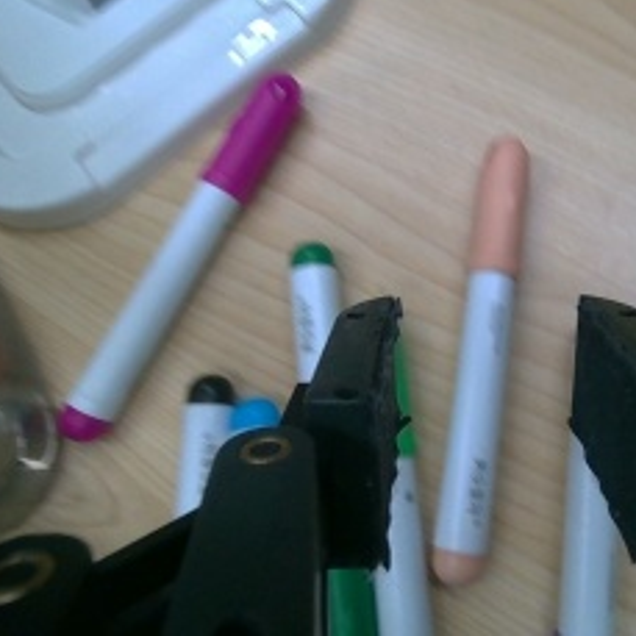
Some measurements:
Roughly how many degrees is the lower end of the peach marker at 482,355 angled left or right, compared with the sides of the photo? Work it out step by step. Ends: lower 456,585; upper 507,137
Result: 6° left
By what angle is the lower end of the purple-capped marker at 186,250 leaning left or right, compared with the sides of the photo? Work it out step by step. Ends: lower 71,438; upper 292,78
Result: 32° left
